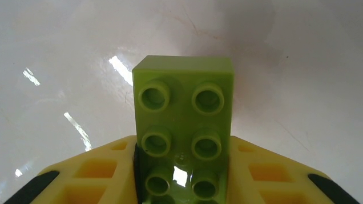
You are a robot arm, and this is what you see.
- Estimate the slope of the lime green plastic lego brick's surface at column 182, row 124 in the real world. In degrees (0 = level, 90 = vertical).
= 9°
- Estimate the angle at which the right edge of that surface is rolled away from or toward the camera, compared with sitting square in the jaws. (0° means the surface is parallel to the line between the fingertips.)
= toward by 5°
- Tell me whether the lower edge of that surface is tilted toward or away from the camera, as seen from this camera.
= away
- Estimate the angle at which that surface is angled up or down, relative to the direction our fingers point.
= up by 13°
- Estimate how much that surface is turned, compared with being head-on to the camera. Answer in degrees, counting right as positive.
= -6
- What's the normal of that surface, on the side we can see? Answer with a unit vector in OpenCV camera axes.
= (-0.09, 0.38, -0.92)
